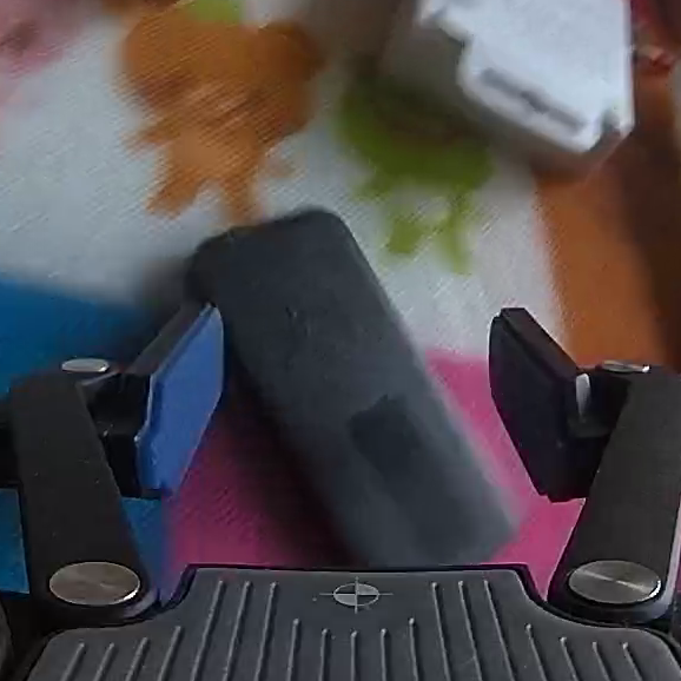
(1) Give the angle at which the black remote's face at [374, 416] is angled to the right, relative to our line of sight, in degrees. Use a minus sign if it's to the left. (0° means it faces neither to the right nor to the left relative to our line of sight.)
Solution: 26
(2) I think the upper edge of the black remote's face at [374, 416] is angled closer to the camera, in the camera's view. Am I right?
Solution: no
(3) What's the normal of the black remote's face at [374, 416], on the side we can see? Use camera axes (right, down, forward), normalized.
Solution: (0.38, -0.35, -0.85)
